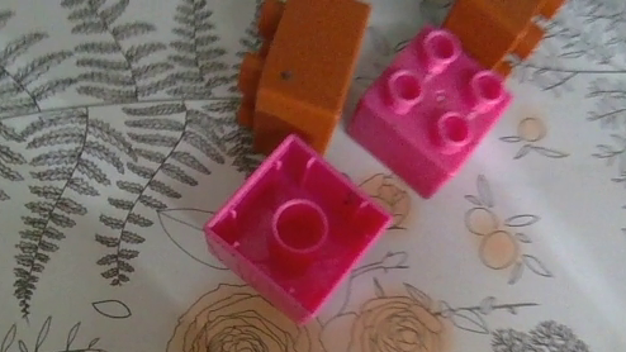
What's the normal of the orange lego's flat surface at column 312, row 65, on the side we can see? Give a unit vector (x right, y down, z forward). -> x=0.12, y=-0.37, z=-0.92
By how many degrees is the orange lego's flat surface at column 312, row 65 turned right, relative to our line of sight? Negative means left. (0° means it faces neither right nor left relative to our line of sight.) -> 9
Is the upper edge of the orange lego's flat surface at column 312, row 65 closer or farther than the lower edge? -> Farther.
